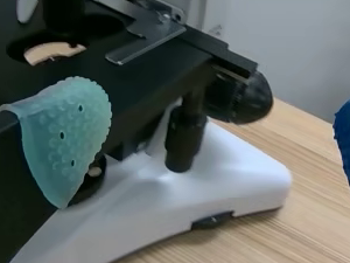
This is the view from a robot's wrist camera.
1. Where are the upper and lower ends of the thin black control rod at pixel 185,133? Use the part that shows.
193,94 and 176,172
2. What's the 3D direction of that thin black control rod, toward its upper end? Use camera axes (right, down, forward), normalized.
[0.13, -0.71, -0.69]
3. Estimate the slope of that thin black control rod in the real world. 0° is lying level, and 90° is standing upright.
83 degrees
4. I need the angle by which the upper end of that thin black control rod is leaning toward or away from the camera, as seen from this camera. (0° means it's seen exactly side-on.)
44 degrees toward the camera
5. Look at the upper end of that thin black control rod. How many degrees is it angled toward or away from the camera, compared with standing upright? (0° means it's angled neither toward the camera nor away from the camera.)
7 degrees toward the camera
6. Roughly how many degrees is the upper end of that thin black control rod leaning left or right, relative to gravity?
1 degree left
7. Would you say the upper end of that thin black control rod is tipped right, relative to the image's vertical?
yep
